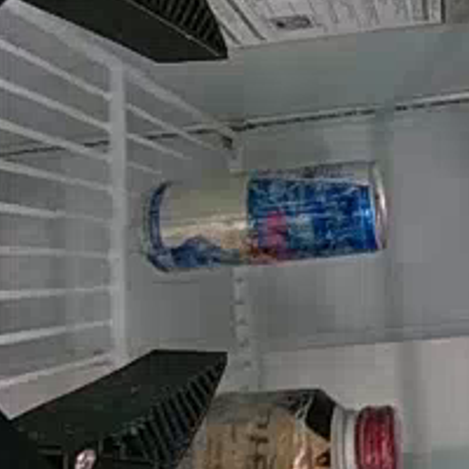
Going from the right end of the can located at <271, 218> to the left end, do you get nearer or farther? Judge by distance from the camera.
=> Farther
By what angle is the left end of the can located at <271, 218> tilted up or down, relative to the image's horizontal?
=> Down by 6 degrees
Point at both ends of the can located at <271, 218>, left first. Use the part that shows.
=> <141, 232> and <386, 205>
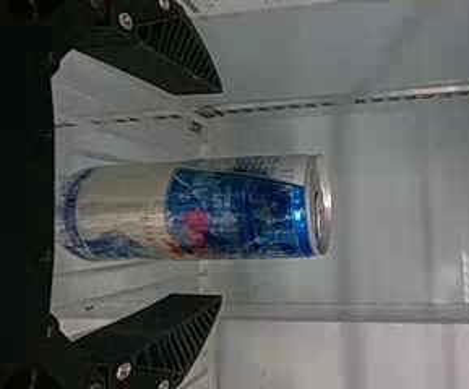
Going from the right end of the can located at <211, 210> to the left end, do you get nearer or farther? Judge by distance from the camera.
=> Farther
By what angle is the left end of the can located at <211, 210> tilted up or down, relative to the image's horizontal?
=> Down by 1 degree
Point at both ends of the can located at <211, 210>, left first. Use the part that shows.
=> <57, 213> and <330, 208>
